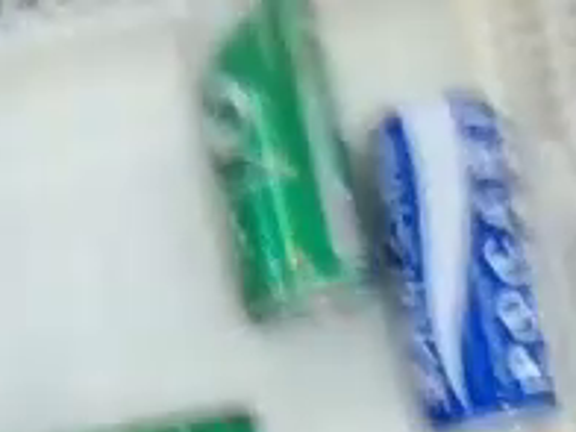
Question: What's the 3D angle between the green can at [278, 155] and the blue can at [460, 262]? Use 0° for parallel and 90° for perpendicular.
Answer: 1°

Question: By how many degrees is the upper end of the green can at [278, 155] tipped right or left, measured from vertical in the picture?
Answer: left by 11°

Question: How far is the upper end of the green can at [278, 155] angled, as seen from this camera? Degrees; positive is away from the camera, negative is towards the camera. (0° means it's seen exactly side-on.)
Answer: 20

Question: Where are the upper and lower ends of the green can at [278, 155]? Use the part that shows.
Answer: [250, 3] and [311, 308]

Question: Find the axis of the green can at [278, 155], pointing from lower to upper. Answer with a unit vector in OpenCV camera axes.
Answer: x=-0.22, y=-0.94, z=0.28

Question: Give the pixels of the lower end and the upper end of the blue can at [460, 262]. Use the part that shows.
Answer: [495, 425] and [428, 100]

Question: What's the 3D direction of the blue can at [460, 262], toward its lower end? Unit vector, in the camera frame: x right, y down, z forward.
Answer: x=0.19, y=0.94, z=-0.28

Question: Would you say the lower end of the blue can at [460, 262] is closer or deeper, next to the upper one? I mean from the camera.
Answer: closer

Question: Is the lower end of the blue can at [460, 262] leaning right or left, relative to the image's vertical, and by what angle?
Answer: right by 12°

